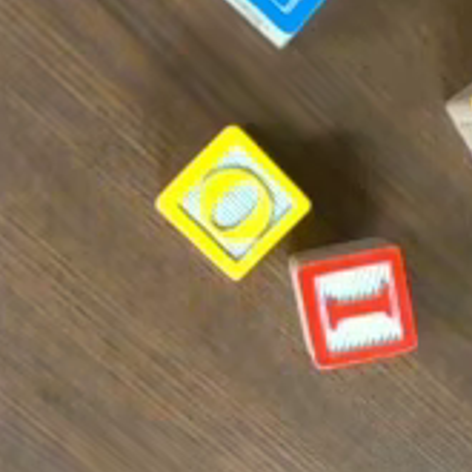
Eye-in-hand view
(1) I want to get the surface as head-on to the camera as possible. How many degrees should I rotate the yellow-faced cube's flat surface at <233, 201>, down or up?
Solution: turn it up by 4 deg
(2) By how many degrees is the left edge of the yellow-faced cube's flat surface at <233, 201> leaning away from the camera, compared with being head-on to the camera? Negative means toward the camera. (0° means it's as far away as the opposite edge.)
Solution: -2
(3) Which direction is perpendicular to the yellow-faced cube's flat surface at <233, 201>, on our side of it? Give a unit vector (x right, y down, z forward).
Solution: x=0.03, y=0.10, z=-0.99
